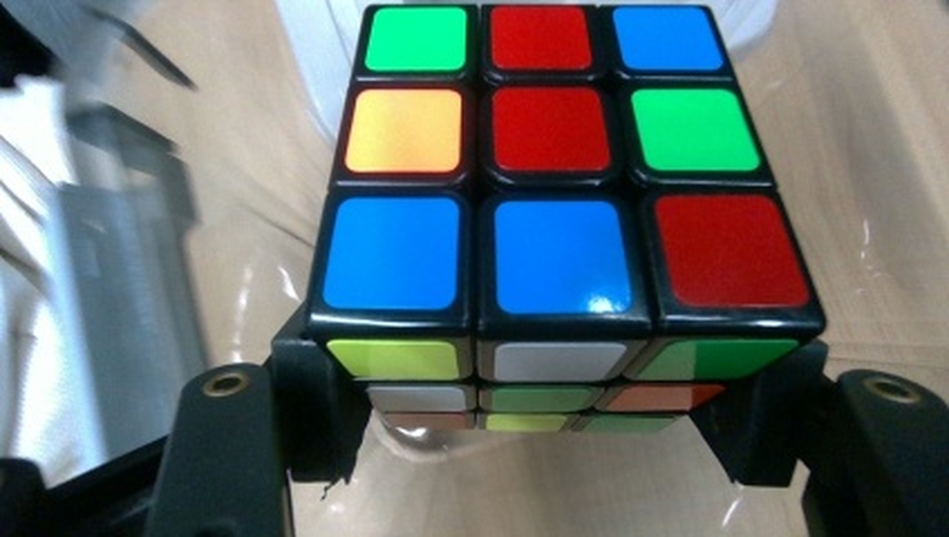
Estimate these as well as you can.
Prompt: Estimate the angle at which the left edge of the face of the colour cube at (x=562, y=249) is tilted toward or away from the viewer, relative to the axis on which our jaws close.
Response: away from the viewer by 1°

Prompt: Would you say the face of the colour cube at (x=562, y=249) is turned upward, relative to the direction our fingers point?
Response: yes

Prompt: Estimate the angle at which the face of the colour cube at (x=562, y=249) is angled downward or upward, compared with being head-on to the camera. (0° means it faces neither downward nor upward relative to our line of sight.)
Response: upward by 28°

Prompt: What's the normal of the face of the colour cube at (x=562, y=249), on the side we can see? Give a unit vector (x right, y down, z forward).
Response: [-0.01, -0.42, -0.91]

